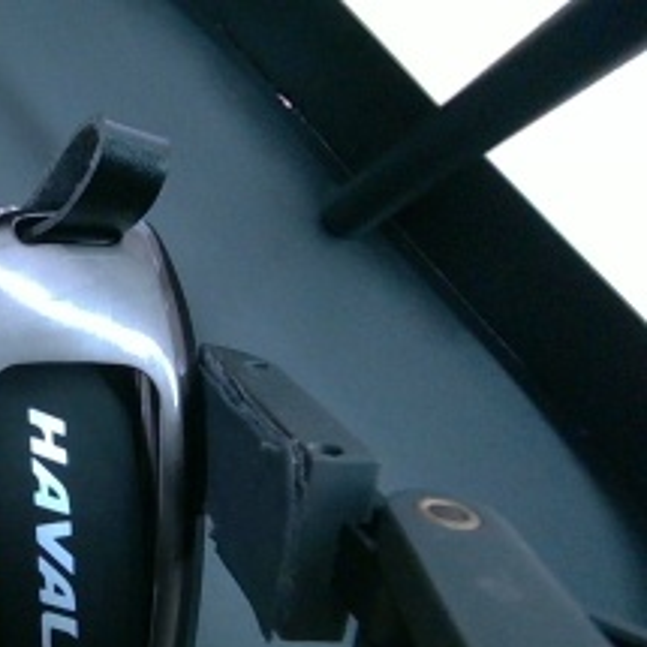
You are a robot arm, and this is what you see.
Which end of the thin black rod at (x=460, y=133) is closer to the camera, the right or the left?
The right end
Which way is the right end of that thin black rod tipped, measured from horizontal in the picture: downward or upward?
Upward
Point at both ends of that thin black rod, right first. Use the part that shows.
(x=646, y=2) and (x=326, y=227)
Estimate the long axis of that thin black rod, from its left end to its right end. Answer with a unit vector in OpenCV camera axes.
[0.46, -0.22, -0.86]
